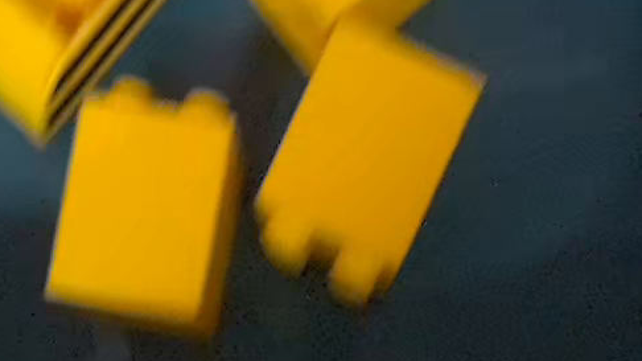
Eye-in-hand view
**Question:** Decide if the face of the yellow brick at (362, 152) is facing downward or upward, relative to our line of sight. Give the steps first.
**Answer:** Normal (right, down, forward): x=0.01, y=-0.25, z=-0.97
Result: Up.

